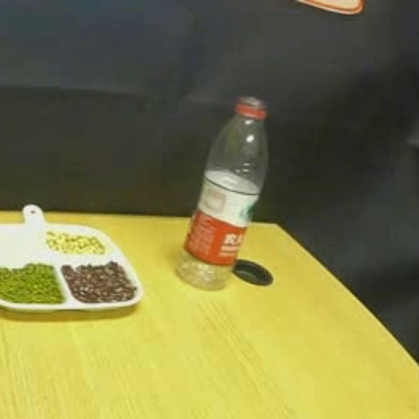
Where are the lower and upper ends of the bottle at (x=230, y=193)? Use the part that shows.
(x=198, y=287) and (x=253, y=98)
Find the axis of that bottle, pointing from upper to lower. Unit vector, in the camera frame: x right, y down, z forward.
x=-0.29, y=0.94, z=0.17
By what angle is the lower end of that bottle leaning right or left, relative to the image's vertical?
16 degrees left
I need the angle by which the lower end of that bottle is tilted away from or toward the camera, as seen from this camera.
8 degrees away
